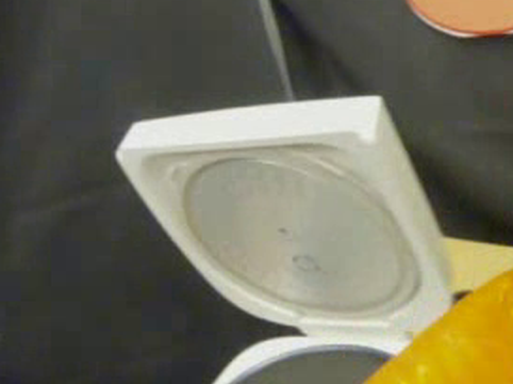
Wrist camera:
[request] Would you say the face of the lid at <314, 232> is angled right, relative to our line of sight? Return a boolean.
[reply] false
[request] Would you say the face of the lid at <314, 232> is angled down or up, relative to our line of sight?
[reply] down
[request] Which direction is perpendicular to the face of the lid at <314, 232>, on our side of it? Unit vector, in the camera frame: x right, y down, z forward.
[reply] (-0.41, 0.69, -0.60)
